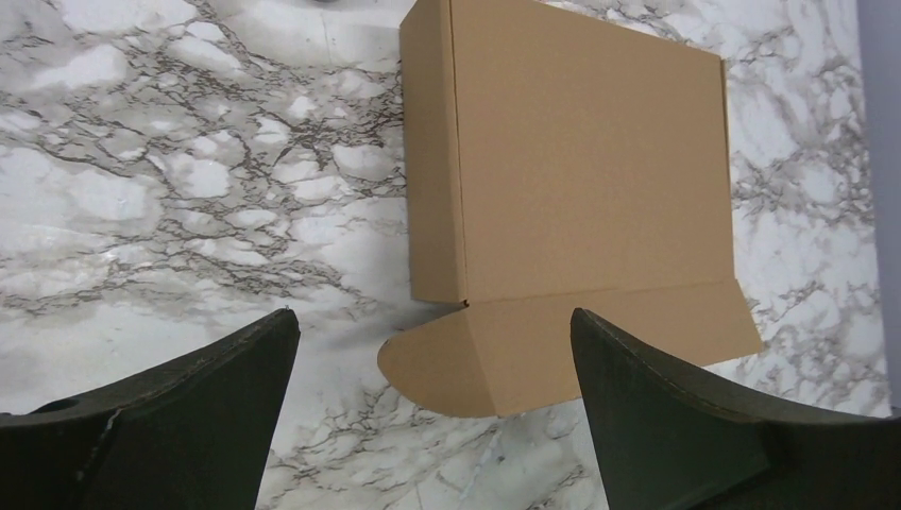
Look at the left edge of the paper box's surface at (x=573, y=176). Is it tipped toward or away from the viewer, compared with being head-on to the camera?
toward the viewer
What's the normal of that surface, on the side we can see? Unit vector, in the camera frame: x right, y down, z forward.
[0.46, -0.04, -0.89]
